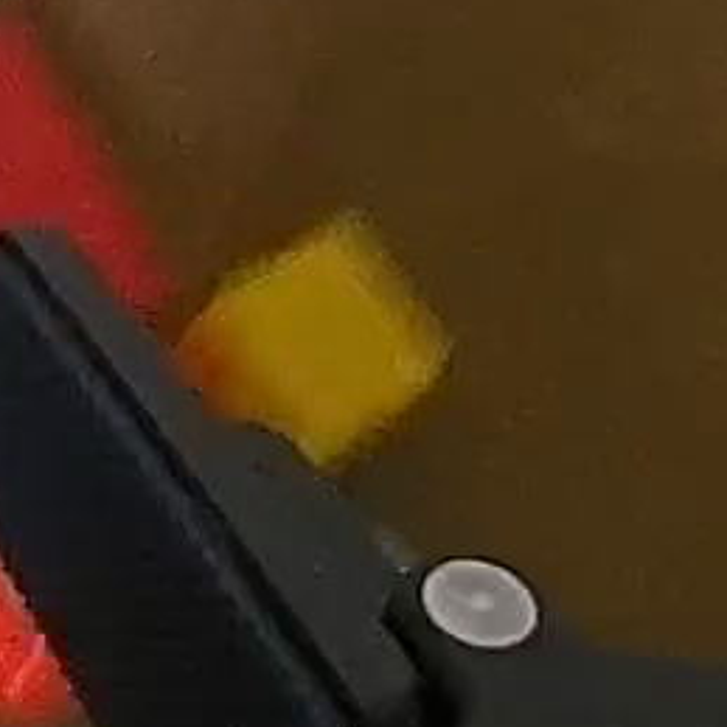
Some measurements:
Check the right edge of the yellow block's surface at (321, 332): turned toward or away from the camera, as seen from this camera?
away
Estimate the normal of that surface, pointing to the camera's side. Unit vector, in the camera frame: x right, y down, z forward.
x=0.51, y=-0.41, z=-0.76
